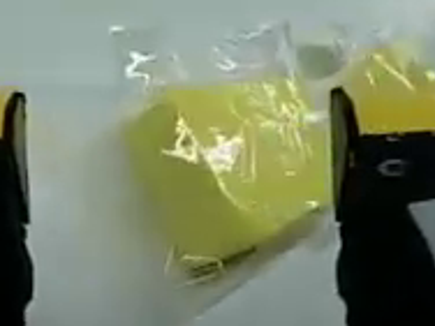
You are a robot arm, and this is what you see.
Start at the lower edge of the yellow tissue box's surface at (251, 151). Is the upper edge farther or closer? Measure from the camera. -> farther
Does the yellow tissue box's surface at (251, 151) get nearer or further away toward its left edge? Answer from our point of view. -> nearer
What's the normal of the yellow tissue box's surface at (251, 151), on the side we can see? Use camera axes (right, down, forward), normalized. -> (0.59, -0.38, -0.71)
